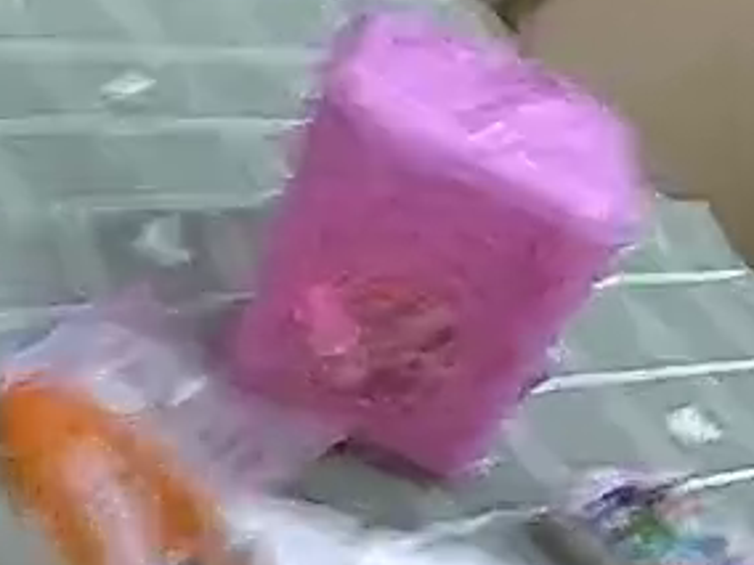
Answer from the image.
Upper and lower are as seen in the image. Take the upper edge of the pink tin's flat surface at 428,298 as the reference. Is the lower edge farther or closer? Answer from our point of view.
farther

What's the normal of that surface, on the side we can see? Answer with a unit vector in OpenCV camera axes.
[-0.13, 0.50, -0.86]

